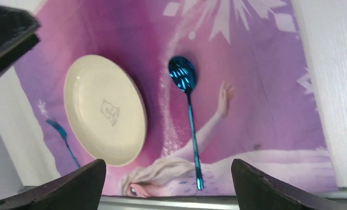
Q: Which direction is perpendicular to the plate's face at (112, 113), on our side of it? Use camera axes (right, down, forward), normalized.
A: (-0.49, 0.24, -0.84)
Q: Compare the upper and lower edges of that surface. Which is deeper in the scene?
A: Lower.
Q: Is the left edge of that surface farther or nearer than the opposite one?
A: Farther.
